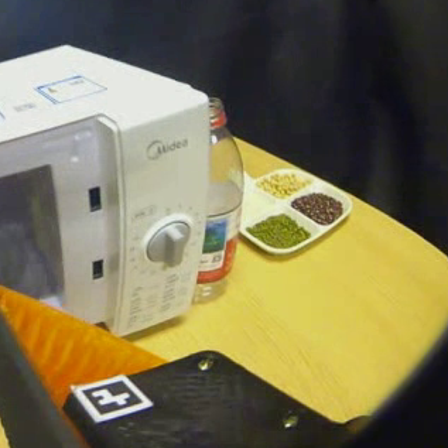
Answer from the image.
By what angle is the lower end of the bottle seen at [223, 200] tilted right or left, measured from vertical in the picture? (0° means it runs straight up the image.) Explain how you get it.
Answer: Ends: lower [210, 302]; upper [220, 97]
Result: 3° left.
